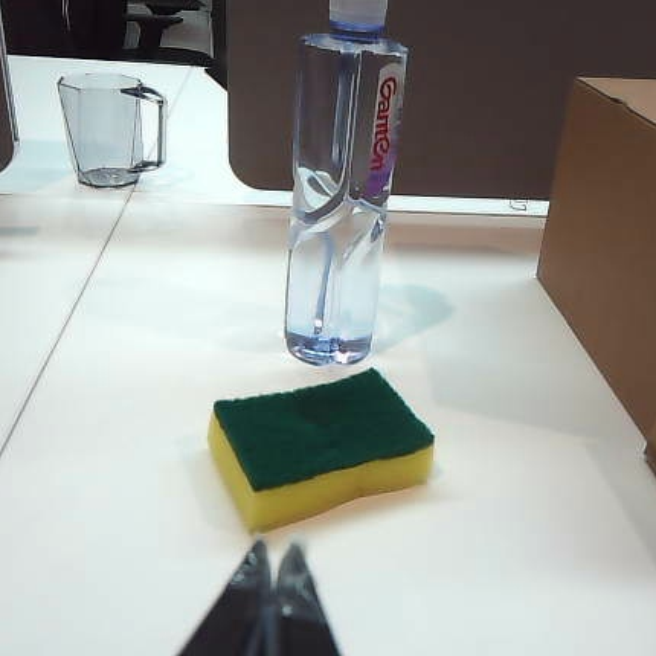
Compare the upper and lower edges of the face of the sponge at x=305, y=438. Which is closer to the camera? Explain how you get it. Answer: Normal (right, down, forward): (0.12, -0.83, -0.54)
Result: Lower.
